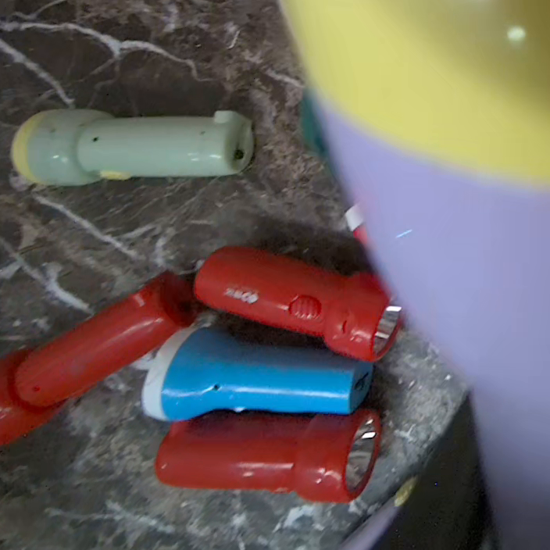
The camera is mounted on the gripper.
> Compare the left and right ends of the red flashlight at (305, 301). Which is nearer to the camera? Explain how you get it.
Ends: left (201, 267); right (397, 331)
Axis, right to left (right, down, forward): [-0.80, -0.34, 0.50]
Result: The right end
